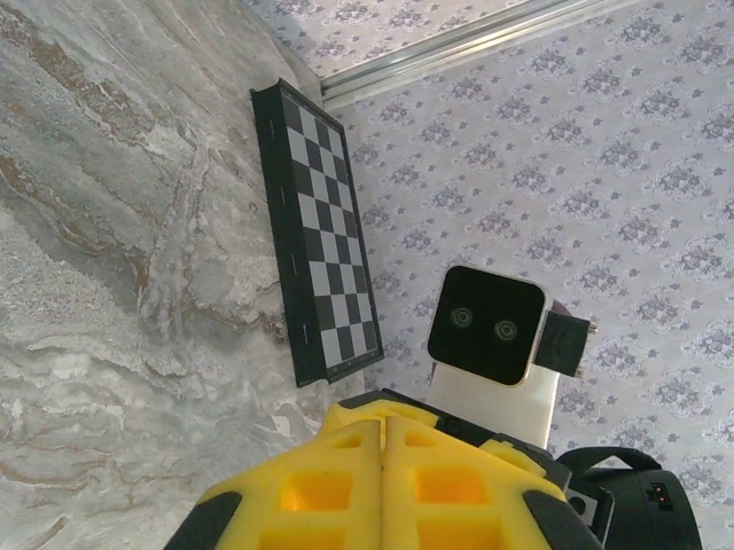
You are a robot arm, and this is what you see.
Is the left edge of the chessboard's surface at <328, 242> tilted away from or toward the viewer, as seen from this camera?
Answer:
Toward
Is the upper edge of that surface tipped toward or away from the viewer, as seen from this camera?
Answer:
Away
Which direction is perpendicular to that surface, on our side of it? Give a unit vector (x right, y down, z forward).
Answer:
(0.91, -0.19, -0.36)
